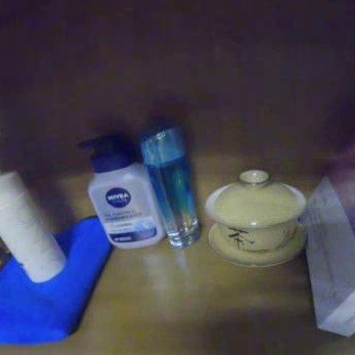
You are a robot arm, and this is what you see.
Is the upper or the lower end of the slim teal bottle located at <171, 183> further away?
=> Lower
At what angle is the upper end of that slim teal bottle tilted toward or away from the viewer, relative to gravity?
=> 1° toward
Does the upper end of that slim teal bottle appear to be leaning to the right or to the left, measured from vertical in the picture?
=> Left
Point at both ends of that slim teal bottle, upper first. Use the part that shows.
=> <158, 122> and <186, 246>
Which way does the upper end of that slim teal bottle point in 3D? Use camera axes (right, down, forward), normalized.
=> x=-0.17, y=-0.89, z=-0.43
